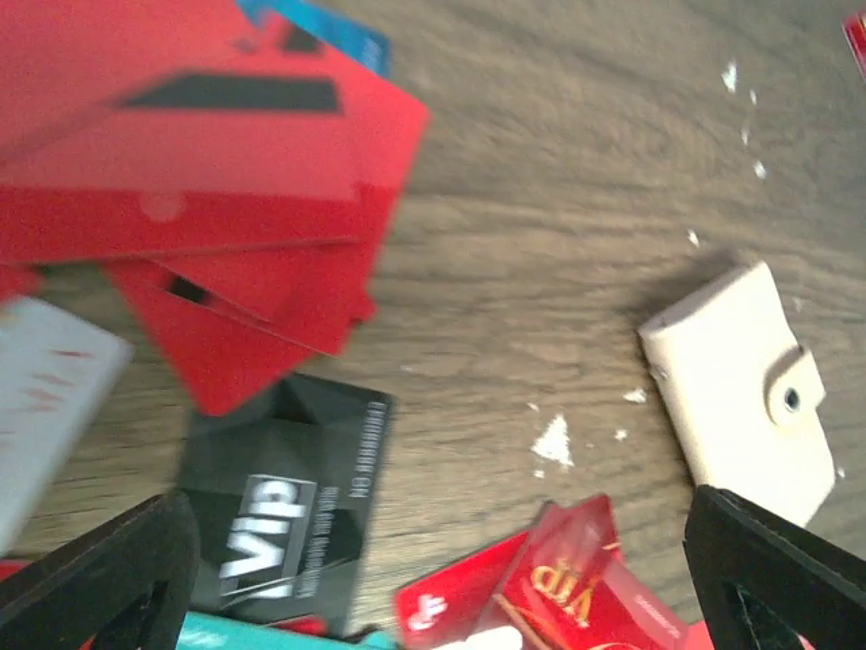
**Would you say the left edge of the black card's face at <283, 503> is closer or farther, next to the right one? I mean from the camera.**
Closer

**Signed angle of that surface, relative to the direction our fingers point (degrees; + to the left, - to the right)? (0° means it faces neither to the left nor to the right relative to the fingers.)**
-31

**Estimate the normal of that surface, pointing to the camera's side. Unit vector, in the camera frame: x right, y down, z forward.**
[0.44, -0.10, -0.89]

